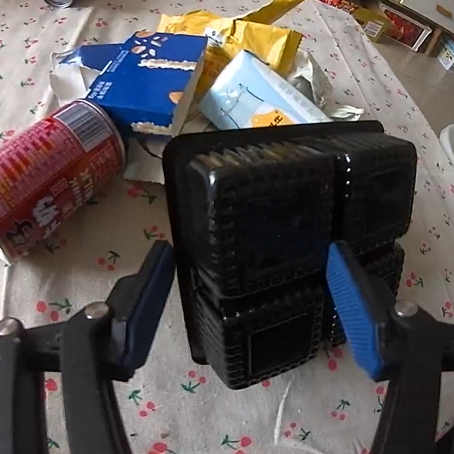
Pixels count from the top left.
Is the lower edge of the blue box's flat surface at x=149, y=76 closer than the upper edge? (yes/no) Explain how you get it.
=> Normal (right, down, forward): (0.06, -0.48, -0.87)
Result: yes
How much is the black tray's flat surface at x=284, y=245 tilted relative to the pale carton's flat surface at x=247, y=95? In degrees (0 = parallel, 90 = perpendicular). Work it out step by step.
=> Normal (right, down, forward): (0.36, 0.29, -0.89)
Other normal: (-0.33, 0.36, -0.87)
Result: 40 degrees
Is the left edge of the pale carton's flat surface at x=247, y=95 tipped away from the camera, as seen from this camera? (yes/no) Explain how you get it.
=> Normal (right, down, forward): (-0.33, 0.36, -0.87)
Result: yes
